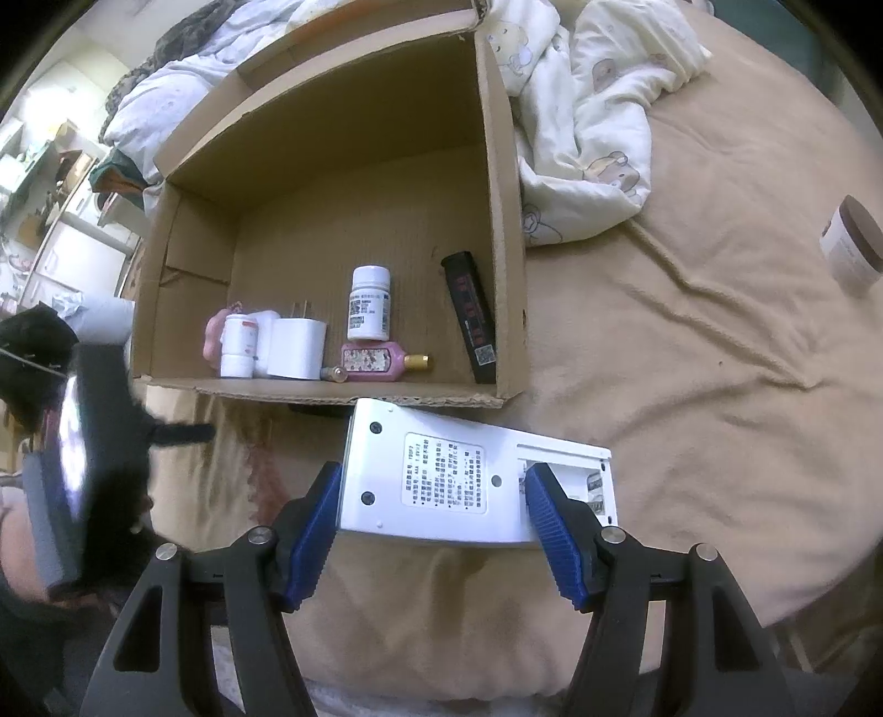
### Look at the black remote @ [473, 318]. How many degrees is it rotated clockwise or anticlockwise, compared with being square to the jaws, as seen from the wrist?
13 degrees anticlockwise

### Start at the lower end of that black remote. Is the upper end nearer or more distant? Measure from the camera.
more distant

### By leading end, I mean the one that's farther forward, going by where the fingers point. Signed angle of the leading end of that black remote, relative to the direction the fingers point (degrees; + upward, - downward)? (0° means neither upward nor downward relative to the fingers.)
70

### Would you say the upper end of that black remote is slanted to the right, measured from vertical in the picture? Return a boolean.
false

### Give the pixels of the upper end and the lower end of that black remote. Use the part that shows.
[456, 252] and [489, 384]

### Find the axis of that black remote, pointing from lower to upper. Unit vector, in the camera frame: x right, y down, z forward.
(-0.21, -0.96, 0.16)

